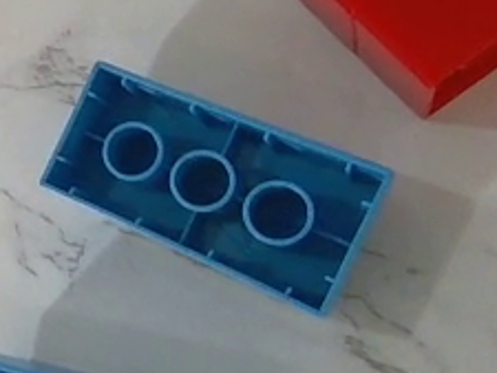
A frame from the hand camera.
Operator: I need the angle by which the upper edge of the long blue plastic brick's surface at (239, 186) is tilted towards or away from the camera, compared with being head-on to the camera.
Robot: 9 deg away from the camera
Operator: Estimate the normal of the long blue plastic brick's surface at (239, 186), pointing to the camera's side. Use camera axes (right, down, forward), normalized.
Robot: x=-0.11, y=-0.15, z=-0.98
